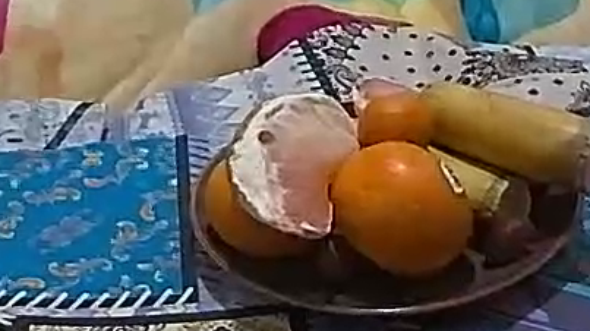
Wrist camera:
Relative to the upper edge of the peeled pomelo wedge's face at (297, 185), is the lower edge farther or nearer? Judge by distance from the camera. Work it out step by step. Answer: Normal (right, down, forward): x=0.52, y=-0.61, z=-0.59
Result: nearer
